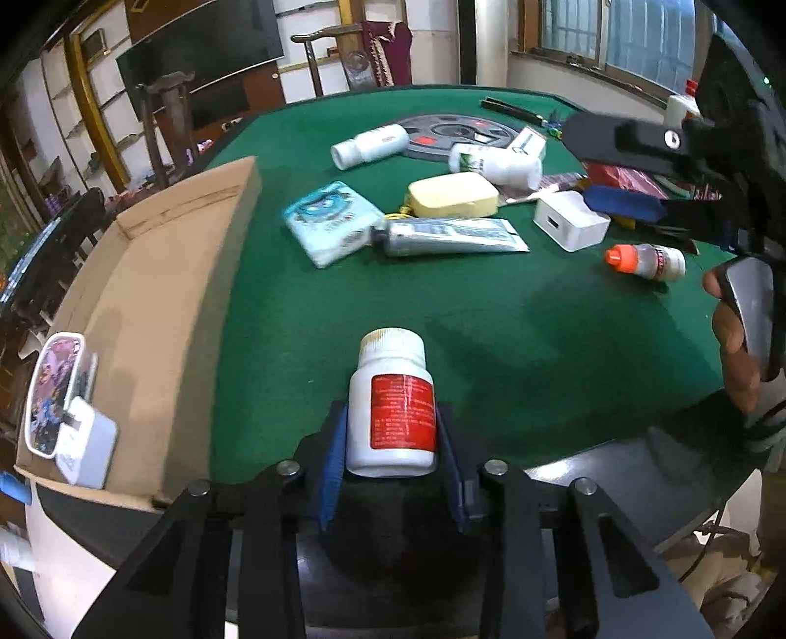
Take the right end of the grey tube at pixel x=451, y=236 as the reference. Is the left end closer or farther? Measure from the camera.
closer
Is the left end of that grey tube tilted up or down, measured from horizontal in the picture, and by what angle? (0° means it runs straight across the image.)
1° down
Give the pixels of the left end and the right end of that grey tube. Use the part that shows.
x=372, y=239 and x=529, y=238
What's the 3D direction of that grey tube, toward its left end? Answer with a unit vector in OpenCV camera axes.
[-0.97, 0.11, -0.20]
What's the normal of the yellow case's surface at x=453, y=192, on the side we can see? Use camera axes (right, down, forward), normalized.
[-0.10, -0.55, -0.83]
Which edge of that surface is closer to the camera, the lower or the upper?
the lower edge
